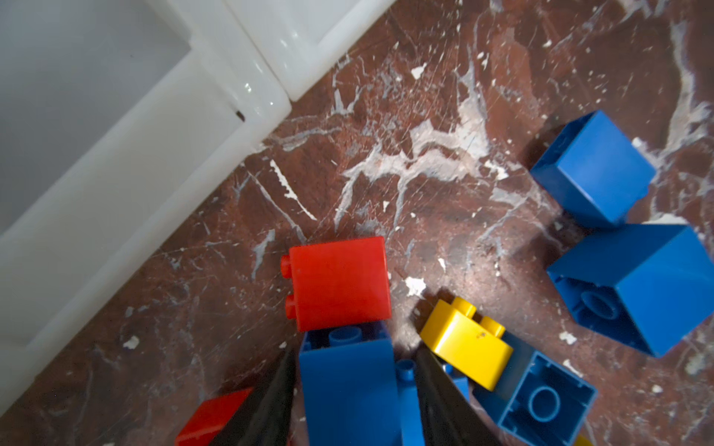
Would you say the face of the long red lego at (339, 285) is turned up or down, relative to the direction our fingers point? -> Up
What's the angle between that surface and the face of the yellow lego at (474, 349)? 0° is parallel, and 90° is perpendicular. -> 1 degree
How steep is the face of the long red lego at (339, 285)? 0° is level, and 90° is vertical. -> 1 degree
